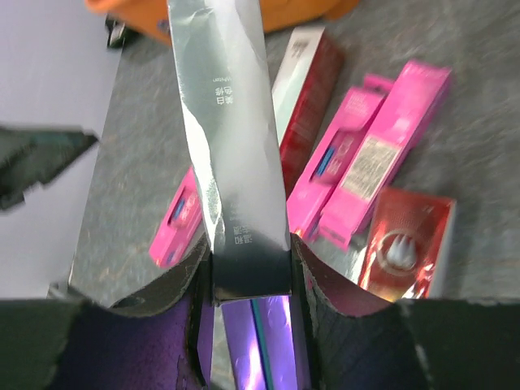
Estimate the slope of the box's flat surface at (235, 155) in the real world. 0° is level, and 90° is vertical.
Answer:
43 degrees
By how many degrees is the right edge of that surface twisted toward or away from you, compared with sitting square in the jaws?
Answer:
4 degrees away from me
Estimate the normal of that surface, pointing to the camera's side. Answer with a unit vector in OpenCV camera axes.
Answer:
x=0.07, y=-0.01, z=-1.00
